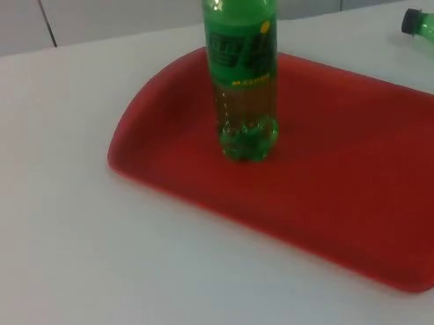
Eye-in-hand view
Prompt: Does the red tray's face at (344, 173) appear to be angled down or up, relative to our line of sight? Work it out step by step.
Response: Normal (right, down, forward): [-0.08, -0.71, -0.70]
Result: Up

